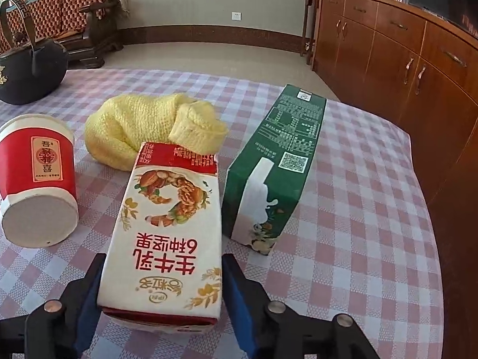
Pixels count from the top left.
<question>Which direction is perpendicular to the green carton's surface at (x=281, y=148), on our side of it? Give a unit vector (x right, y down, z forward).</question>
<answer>(0.13, -0.69, -0.71)</answer>
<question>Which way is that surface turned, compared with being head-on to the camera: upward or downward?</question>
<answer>Upward.</answer>
